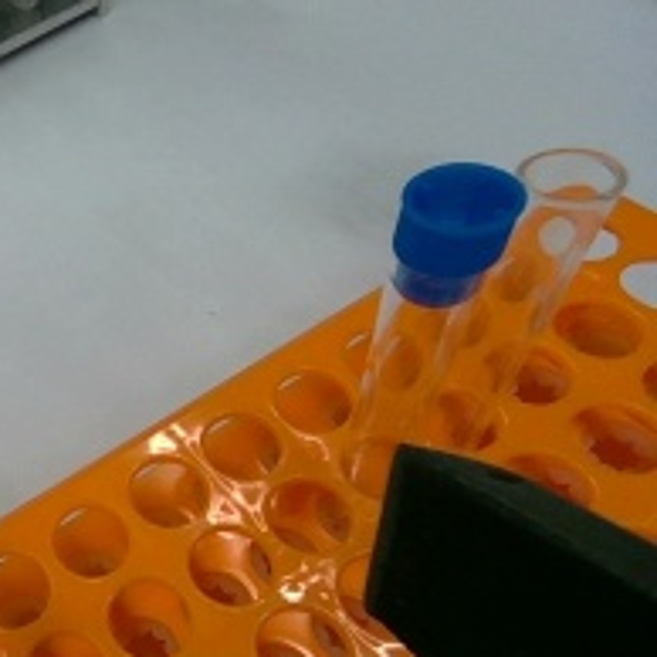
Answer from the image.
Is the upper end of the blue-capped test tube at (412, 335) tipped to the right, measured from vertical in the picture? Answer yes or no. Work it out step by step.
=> Ends: upper (476, 165); lower (354, 489)
Result: yes
